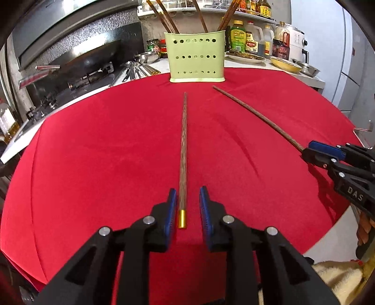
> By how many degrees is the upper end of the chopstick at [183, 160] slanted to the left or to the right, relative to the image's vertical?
right by 1 degree
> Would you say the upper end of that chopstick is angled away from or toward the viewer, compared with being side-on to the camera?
away
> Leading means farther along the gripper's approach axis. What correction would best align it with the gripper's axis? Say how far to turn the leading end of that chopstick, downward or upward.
turn it down by 34 degrees
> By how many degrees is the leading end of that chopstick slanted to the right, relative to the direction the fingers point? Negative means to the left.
0
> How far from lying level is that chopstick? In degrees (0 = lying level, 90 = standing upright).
0 degrees
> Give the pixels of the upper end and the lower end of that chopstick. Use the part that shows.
[185, 92] and [182, 228]
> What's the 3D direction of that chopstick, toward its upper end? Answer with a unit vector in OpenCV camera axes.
x=0.00, y=-0.74, z=0.68
